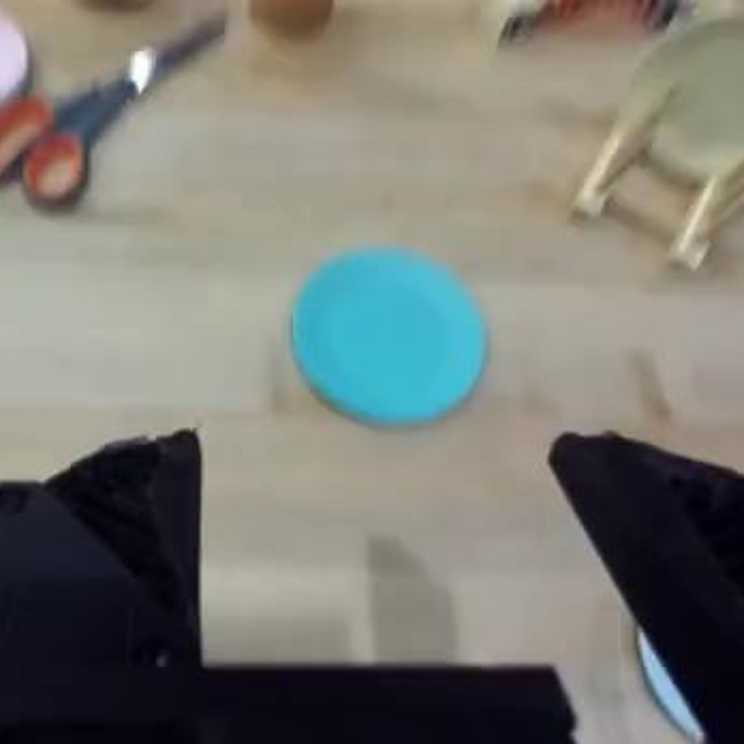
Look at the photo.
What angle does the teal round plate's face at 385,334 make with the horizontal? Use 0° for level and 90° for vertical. 1 degree
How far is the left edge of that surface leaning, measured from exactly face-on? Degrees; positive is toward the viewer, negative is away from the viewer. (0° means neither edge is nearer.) 15
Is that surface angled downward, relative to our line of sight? Nope
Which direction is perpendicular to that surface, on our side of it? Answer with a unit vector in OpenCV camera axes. x=0.22, y=-0.37, z=-0.90
